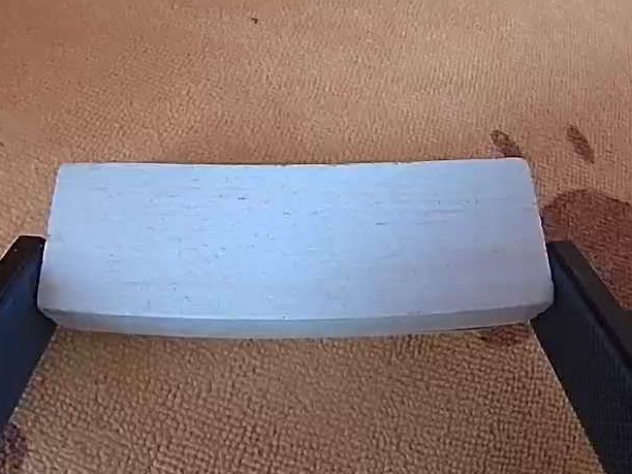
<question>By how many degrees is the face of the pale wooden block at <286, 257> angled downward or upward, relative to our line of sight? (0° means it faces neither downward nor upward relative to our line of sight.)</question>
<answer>19 degrees upward.</answer>
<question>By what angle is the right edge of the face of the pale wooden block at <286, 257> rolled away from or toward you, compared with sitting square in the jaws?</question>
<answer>1 degree toward me.</answer>
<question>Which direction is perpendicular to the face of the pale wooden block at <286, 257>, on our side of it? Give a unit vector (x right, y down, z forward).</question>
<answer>(0.03, -0.36, -0.93)</answer>
